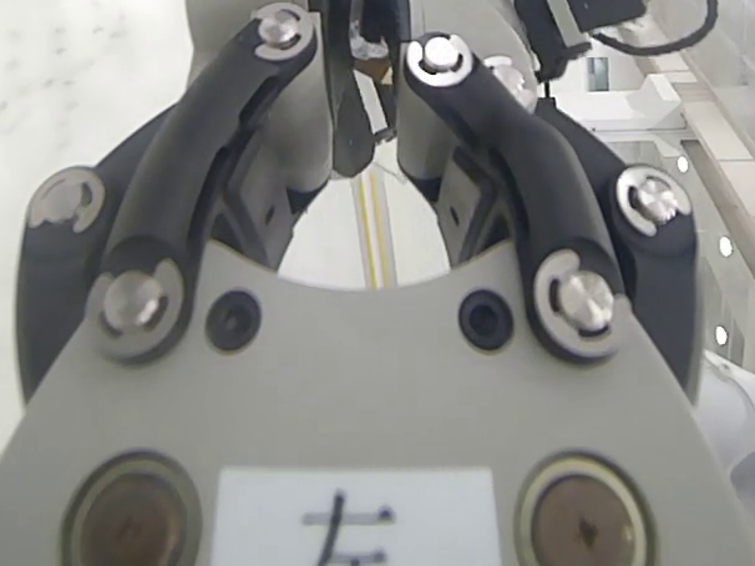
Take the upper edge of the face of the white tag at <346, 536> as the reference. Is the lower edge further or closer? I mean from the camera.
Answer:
closer
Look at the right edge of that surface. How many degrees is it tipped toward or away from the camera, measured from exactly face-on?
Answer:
0°
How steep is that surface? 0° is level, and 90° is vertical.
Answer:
81°
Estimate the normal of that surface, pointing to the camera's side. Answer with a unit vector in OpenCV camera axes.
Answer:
[0.03, -0.47, -0.88]
